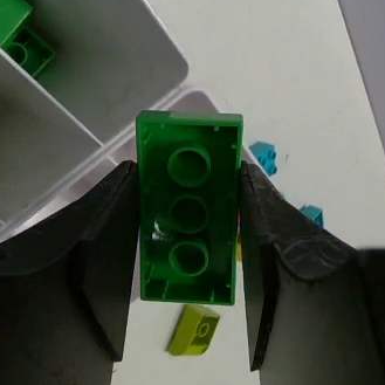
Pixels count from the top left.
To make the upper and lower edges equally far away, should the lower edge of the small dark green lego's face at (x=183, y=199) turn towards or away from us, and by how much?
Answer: turn it 28° towards us
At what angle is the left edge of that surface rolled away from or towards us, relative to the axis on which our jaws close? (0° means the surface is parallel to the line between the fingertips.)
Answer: 2° away
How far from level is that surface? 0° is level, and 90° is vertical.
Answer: 47°
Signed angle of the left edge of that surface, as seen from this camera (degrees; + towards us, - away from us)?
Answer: -6
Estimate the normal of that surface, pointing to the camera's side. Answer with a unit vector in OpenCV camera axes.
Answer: x=-0.07, y=0.46, z=-0.89
